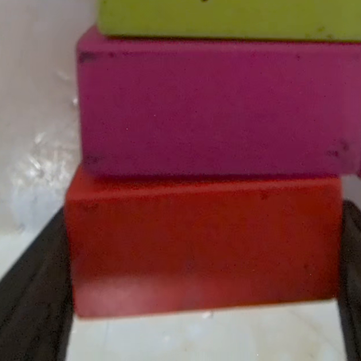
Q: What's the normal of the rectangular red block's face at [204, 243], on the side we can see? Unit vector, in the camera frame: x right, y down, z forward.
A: (0.02, 0.54, -0.84)
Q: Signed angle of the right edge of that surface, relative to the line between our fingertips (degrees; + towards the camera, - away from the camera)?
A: -4
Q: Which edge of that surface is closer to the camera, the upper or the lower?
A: Upper
